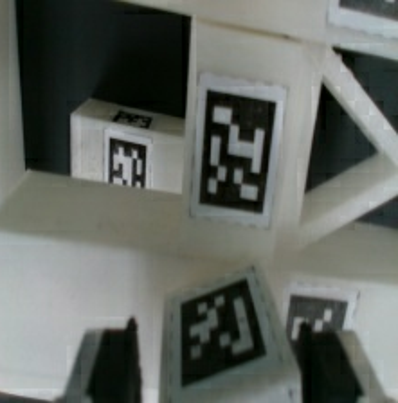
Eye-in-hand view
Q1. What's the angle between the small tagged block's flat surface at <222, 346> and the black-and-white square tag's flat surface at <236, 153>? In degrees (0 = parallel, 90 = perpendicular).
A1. 90 deg

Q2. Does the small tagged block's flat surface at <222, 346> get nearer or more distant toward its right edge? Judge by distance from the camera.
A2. nearer

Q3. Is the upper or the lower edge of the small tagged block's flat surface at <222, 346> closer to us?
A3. lower

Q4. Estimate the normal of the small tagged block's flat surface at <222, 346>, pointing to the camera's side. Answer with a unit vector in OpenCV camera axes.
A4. [-0.18, -0.91, -0.38]

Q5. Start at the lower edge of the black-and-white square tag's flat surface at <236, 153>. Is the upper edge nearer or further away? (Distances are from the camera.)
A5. nearer

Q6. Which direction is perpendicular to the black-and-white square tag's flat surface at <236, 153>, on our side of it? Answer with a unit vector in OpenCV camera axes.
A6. [0.02, 0.38, -0.92]

